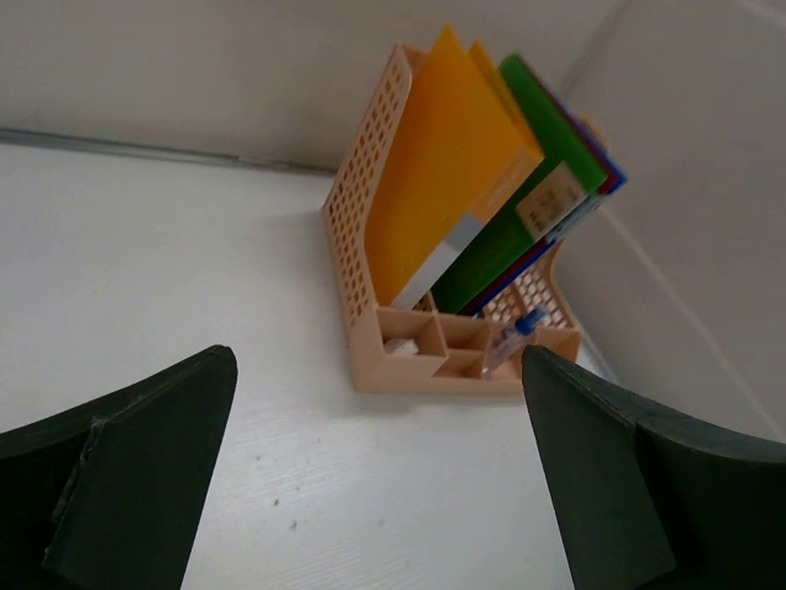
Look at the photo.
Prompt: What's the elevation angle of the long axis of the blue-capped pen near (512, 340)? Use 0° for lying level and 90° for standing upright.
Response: 88 degrees.

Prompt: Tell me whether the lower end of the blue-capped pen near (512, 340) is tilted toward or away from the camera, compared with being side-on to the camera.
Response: Away from the camera.

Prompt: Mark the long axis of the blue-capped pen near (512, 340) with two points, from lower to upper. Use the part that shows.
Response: (482, 372) and (542, 307)

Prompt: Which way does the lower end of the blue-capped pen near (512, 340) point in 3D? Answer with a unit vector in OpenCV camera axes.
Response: x=-0.35, y=0.63, z=0.69

